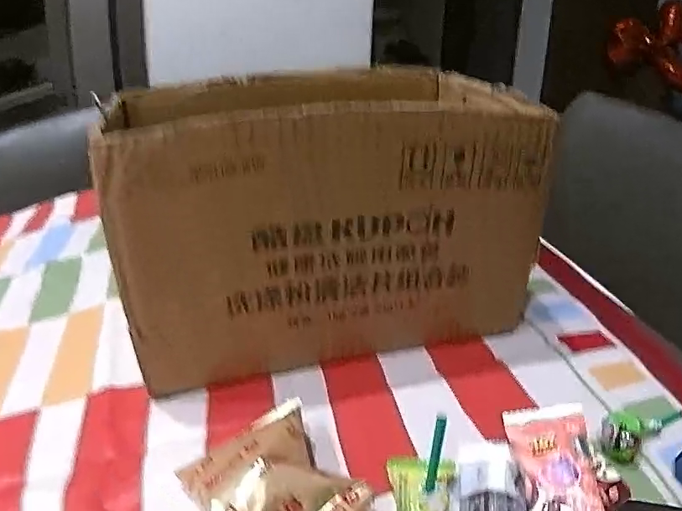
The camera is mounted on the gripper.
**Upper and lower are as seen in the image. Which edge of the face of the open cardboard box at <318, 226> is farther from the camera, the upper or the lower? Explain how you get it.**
Normal (right, down, forward): x=0.27, y=0.47, z=-0.84
Result: lower

